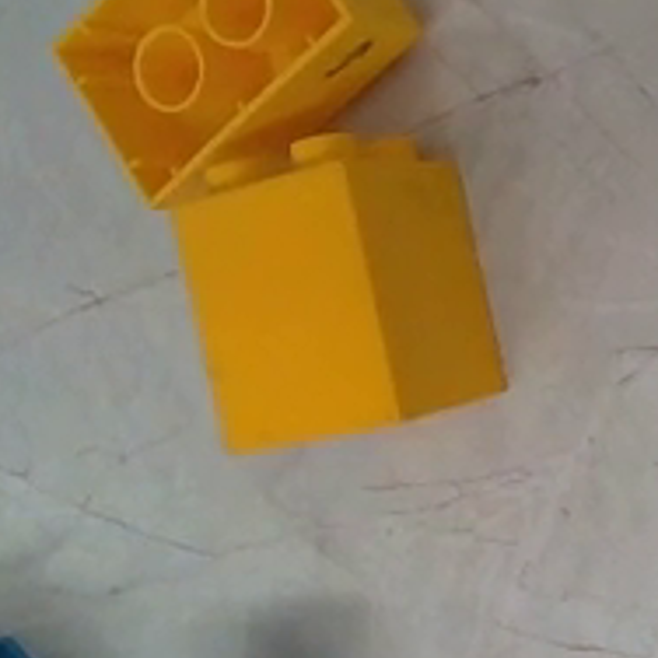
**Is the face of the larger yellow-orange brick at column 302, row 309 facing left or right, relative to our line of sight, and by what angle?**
37° left.

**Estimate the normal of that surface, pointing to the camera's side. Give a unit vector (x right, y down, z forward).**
(-0.58, 0.09, -0.81)

